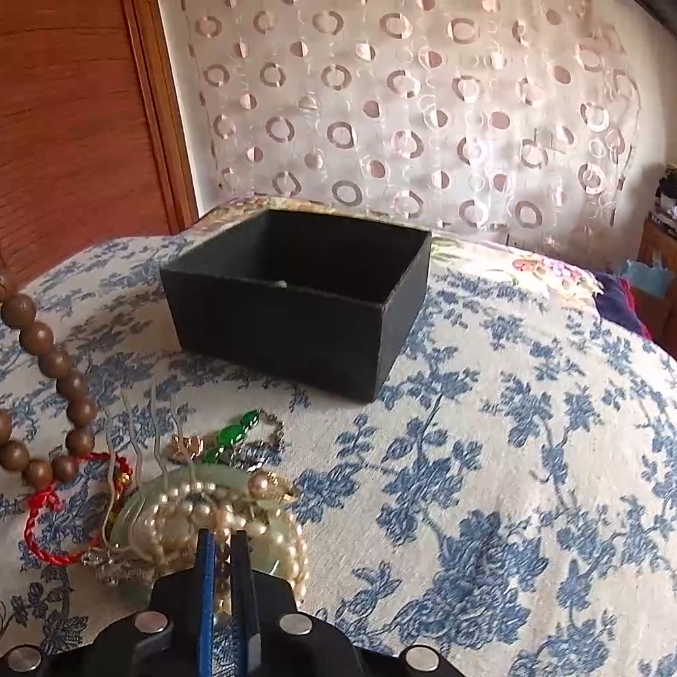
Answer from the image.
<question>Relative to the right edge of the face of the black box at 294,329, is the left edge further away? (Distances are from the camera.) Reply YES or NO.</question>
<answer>YES</answer>
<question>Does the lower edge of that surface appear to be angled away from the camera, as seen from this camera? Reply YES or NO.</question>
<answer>YES</answer>
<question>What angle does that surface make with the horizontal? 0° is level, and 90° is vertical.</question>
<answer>90°</answer>
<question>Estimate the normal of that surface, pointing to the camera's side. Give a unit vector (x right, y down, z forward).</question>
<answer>(-0.38, 0.50, -0.78)</answer>
